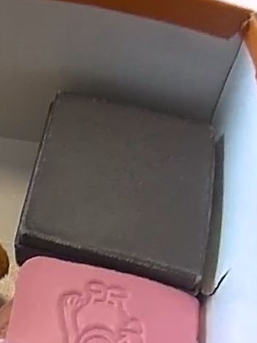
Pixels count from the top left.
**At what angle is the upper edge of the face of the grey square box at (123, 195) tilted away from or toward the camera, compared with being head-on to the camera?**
32° away

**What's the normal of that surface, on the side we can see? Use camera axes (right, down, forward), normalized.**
(0.15, -0.56, -0.81)

